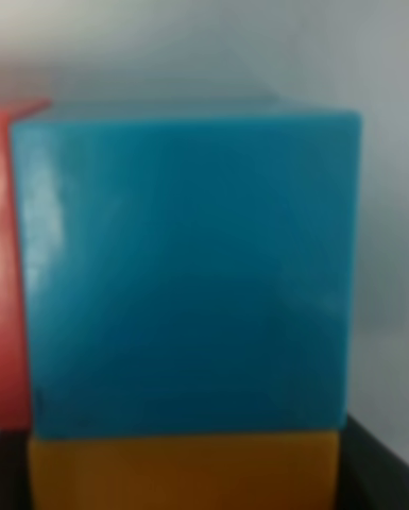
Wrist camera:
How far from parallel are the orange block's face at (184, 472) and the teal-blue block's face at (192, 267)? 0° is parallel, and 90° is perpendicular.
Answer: 1 degree
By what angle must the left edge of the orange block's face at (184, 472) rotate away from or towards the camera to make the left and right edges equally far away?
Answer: turn it away from the camera by 4 degrees
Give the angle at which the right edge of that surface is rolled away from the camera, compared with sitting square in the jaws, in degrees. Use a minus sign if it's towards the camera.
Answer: 0
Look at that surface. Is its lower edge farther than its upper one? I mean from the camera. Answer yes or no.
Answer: yes
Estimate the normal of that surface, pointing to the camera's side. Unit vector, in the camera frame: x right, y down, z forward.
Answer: (0.10, 0.28, -0.95)
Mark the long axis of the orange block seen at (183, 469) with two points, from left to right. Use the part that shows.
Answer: (29, 474) and (341, 465)
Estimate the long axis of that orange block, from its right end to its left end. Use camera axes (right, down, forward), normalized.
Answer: (-1.00, 0.03, -0.09)
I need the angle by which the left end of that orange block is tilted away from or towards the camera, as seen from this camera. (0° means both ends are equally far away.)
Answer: towards by 3 degrees
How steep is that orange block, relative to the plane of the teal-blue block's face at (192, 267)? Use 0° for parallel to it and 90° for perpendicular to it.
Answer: 0 degrees
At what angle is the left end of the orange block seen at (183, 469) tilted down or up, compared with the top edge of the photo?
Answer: down by 2 degrees
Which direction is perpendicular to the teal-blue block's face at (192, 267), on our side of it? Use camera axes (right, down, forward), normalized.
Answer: (0.10, 0.27, -0.96)
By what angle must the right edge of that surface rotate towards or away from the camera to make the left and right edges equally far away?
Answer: turn it towards the camera by 5 degrees
